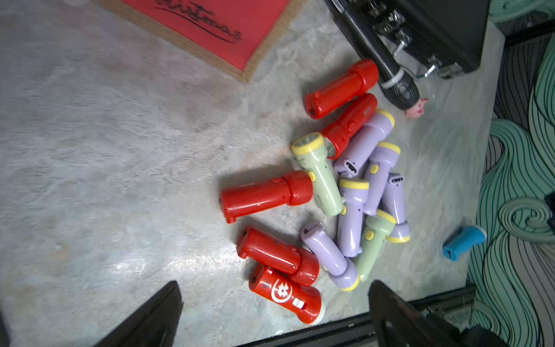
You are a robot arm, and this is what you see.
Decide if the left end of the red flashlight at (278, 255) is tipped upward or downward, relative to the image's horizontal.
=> Up.
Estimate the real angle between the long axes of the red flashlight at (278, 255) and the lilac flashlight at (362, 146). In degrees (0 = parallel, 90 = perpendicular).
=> 82 degrees.
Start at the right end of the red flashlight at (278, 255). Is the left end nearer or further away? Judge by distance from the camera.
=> Nearer.
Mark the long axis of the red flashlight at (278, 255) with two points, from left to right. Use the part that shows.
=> (241, 235) and (317, 276)
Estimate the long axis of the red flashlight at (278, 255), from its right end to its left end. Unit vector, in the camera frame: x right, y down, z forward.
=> [-0.77, -0.53, -0.35]
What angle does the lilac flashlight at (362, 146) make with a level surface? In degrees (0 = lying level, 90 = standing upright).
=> 5 degrees.
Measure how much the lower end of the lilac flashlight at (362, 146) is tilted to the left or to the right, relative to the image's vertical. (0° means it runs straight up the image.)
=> Left by 36 degrees.
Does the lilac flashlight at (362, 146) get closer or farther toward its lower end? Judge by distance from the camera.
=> Closer.
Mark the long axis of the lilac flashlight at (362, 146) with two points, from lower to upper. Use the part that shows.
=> (340, 176) and (387, 111)
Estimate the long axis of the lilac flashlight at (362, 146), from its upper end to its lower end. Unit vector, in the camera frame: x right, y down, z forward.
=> [-0.63, 0.76, -0.15]
